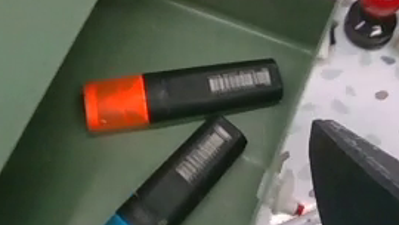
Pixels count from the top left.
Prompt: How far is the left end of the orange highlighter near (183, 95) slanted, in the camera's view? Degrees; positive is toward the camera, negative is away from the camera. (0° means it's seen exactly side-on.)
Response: 4

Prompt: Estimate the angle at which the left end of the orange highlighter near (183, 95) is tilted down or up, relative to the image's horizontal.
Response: 9° down

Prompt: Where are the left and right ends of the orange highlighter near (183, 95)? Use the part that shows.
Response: (85, 110) and (281, 80)

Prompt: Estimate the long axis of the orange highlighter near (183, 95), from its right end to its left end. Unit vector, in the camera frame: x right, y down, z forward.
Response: [-0.98, 0.16, -0.10]

